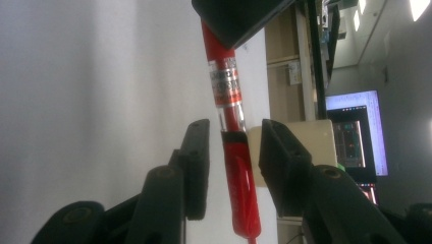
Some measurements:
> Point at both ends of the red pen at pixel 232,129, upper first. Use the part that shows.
215,20 and 250,243
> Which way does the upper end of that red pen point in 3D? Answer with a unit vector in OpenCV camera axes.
x=-0.16, y=-0.97, z=-0.17
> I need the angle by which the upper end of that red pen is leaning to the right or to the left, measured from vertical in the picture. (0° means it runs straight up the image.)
9° to the left
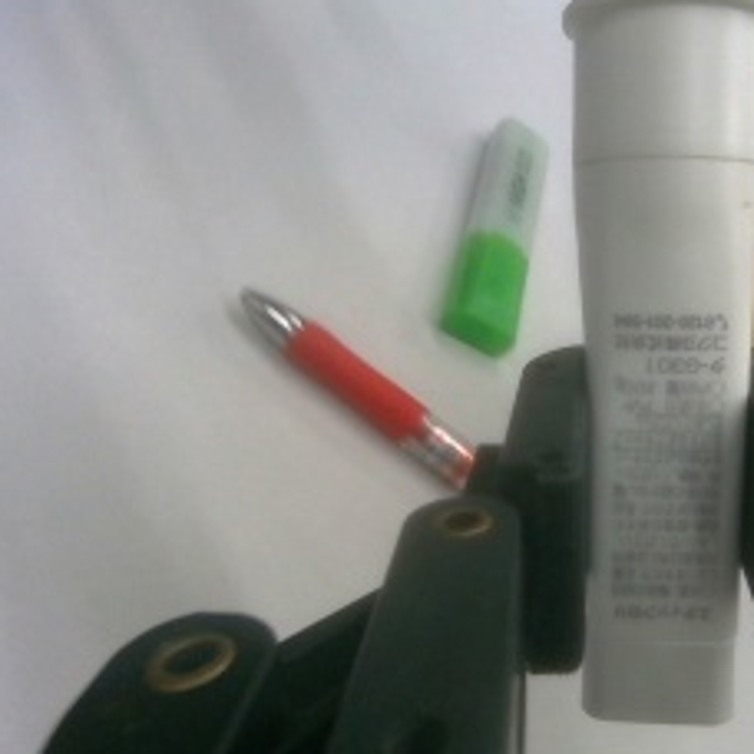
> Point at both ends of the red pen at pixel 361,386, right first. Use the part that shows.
470,473 and 243,292
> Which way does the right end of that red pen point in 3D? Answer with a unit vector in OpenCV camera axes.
x=0.77, y=0.64, z=-0.01
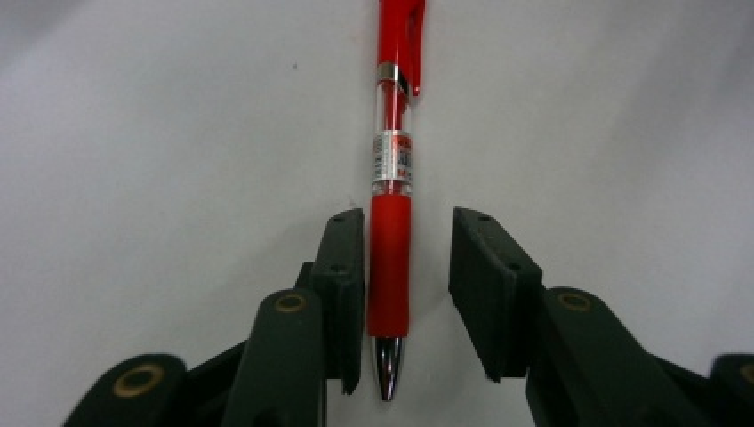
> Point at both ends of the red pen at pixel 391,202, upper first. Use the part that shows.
398,0 and 384,399
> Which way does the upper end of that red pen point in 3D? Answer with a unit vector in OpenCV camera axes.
x=0.04, y=-0.97, z=0.26
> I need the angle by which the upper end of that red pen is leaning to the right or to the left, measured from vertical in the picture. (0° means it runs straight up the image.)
2° to the right
